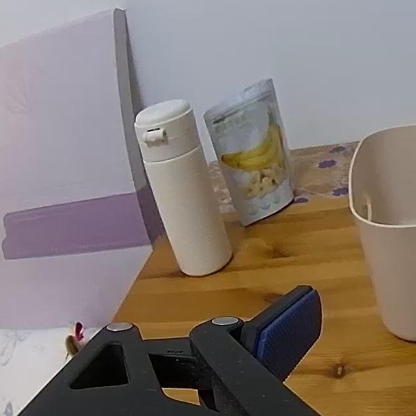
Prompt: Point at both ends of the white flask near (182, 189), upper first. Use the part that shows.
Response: (161, 102) and (209, 274)

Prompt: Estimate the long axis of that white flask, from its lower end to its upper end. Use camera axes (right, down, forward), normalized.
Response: [-0.25, -0.87, -0.42]

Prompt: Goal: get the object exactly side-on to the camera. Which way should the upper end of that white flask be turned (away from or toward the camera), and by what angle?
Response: turn it 23 degrees away from the camera

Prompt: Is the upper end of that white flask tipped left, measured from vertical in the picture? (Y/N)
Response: Y

